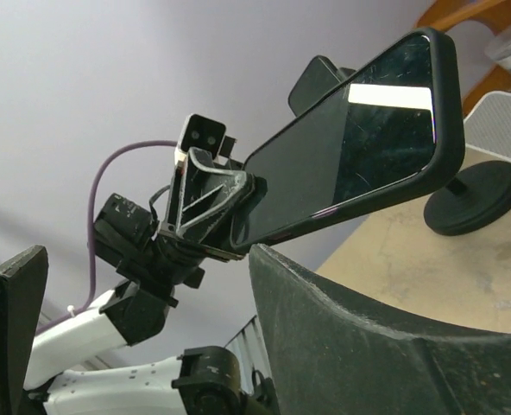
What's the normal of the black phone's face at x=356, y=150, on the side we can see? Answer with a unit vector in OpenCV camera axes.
(-0.84, -0.30, -0.45)
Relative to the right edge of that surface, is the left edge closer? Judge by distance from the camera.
no
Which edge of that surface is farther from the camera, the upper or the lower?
upper
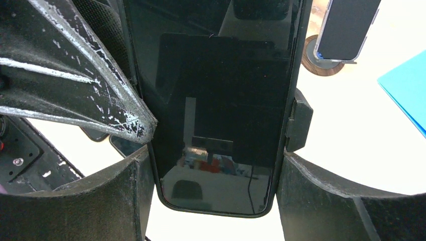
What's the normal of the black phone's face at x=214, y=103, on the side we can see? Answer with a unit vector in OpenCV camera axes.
(-0.11, 0.49, -0.87)
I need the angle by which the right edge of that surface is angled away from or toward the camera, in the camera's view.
7° toward
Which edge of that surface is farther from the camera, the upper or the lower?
lower
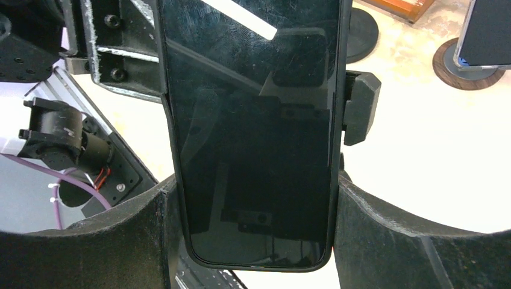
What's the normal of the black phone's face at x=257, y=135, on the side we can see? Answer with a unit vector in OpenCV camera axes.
(-0.08, 0.31, -0.95)
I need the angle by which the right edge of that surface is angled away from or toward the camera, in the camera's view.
5° toward
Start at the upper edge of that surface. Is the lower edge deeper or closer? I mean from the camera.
deeper
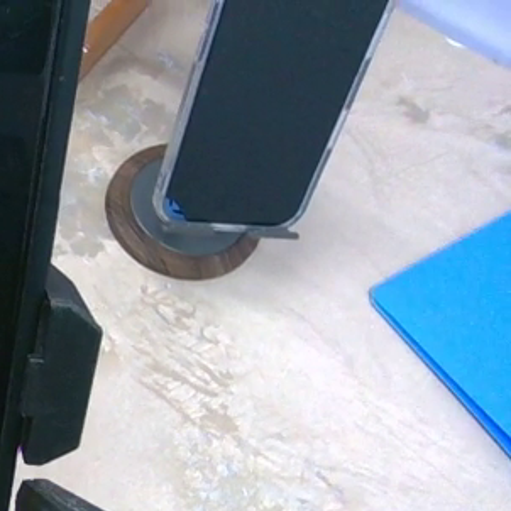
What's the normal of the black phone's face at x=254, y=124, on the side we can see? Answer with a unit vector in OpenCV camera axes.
(0.34, 0.42, -0.84)
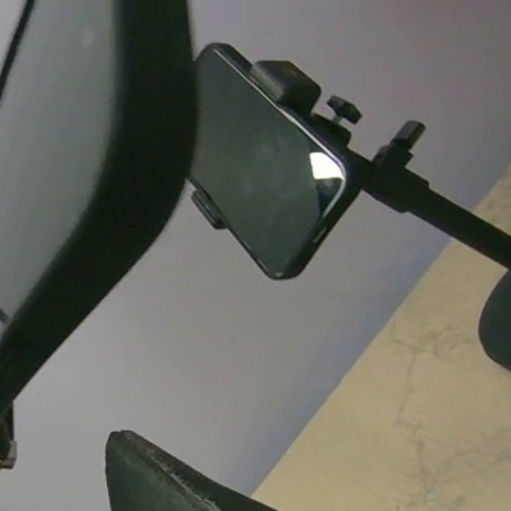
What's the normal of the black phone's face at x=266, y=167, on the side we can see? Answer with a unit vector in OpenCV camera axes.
(-0.74, 0.00, -0.67)
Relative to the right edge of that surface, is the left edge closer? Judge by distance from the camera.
no
